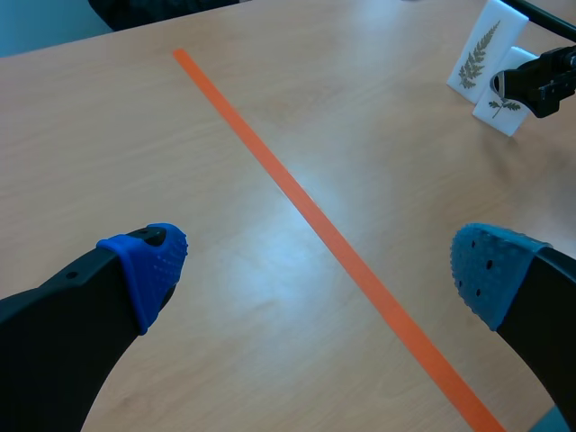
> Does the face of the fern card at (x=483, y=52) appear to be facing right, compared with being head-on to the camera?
No
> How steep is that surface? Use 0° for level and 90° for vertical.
83 deg
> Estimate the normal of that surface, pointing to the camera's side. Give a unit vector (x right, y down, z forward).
[-0.87, 0.32, -0.39]
